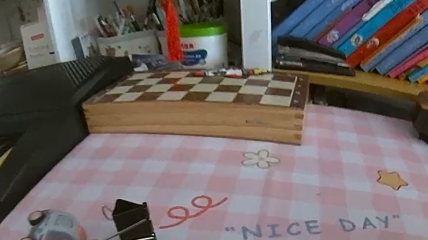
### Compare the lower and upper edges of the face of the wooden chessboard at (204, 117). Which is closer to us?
Upper

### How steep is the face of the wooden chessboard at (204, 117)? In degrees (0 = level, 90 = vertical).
83°

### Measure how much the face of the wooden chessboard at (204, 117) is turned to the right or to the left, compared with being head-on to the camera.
18° left

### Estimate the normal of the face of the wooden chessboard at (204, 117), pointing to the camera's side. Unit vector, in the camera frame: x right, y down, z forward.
[-0.28, 0.30, -0.91]

